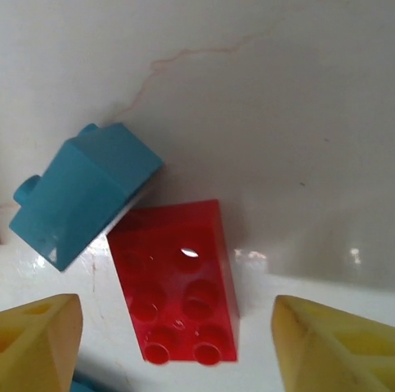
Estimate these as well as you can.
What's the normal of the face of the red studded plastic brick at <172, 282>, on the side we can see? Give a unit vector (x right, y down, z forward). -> x=-0.13, y=0.32, z=-0.94
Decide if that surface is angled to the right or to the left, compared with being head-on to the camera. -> to the left
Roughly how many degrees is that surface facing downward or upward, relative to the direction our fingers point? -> 8° upward
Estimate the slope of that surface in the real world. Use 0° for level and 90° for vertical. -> 2°
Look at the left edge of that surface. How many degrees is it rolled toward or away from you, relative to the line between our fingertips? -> 11° away from me
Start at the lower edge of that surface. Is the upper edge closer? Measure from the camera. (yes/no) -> yes
